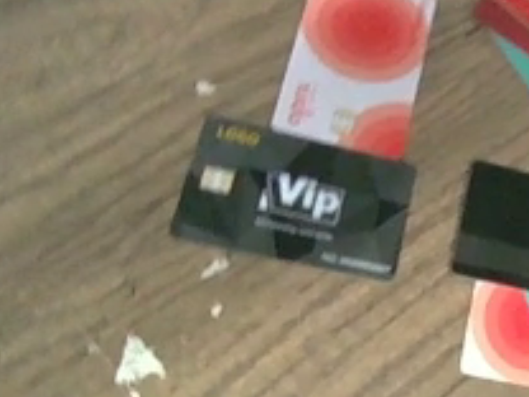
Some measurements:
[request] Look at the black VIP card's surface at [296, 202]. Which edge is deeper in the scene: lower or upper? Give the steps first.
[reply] Normal (right, down, forward): [0.09, -0.35, -0.93]
Result: Upper.
